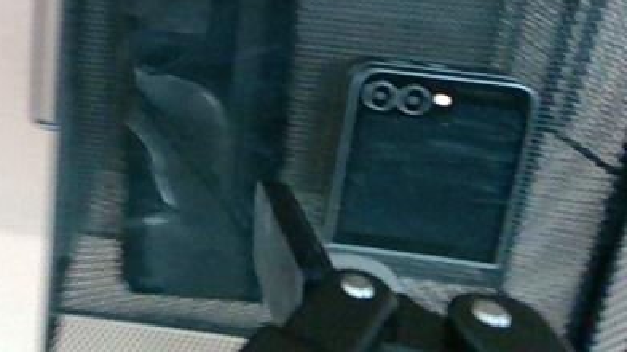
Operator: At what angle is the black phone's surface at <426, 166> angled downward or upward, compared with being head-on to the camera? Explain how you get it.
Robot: Normal (right, down, forward): x=0.17, y=0.48, z=-0.86
Result: Downward by 29 degrees.
